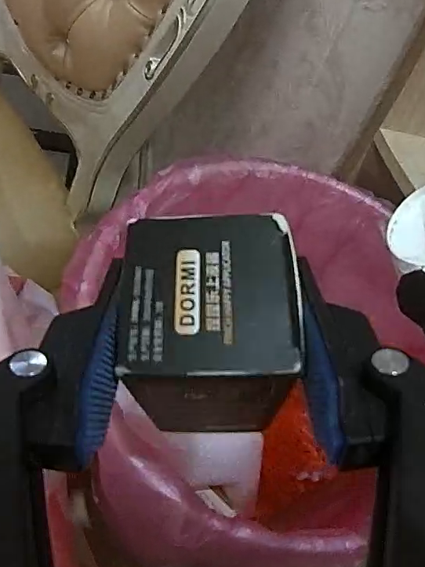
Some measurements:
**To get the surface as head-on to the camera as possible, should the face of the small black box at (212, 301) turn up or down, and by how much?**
Turn it 22 degrees down

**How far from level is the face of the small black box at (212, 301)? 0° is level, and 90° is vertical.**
17 degrees

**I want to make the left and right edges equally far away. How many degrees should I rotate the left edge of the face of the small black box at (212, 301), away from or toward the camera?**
Turn it 1 degree away from the camera

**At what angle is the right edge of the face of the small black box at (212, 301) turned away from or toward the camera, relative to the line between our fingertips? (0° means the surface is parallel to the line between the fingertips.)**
0 degrees

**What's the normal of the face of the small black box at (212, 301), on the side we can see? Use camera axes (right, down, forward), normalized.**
(0.01, -0.41, -0.91)

